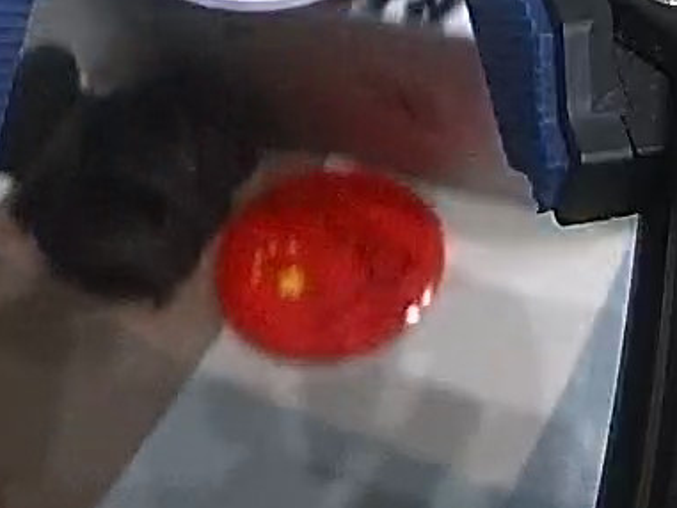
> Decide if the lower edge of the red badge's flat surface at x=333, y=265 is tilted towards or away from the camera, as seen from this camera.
Towards.
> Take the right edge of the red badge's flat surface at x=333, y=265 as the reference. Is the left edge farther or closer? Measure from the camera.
Farther.
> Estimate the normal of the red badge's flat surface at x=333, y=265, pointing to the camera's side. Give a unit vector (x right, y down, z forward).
[-0.16, -0.35, -0.92]
